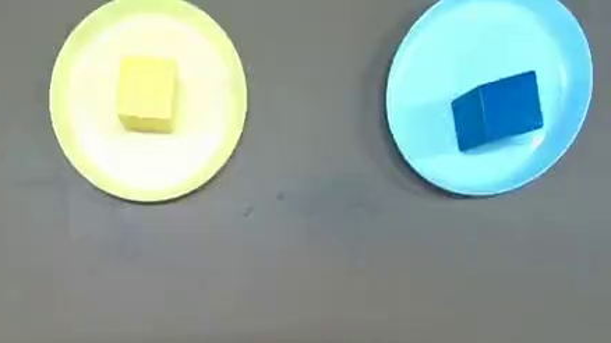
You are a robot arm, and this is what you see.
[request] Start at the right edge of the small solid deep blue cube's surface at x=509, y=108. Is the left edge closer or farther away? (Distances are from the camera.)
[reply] closer
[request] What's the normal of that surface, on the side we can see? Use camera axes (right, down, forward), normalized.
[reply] (0.13, -0.11, -0.99)
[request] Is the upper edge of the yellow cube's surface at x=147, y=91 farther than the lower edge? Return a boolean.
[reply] true
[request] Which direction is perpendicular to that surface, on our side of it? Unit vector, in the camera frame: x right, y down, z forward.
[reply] (0.21, -0.10, -0.97)
